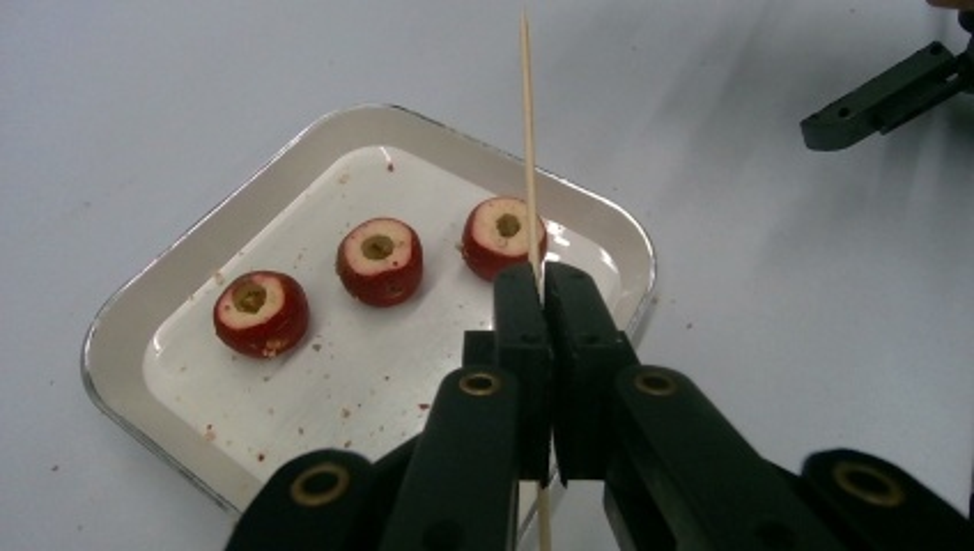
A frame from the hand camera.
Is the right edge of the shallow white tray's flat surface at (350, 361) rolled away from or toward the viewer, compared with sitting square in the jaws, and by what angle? 1° away from the viewer
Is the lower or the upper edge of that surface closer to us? the lower edge
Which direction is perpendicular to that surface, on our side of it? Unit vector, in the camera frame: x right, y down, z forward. (0.02, -0.53, -0.85)
